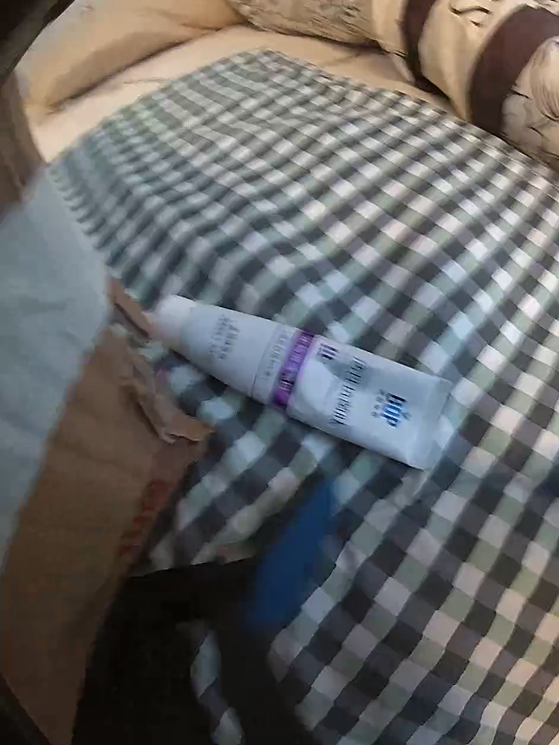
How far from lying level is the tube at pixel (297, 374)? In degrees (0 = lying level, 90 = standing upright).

2 deg.

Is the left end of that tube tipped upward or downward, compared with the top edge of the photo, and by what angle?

22 deg up.

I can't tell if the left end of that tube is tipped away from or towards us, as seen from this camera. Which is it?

Away.

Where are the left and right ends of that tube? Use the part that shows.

(153, 312) and (446, 429)

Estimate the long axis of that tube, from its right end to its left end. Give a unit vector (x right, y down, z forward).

x=-0.89, y=-0.35, z=0.29

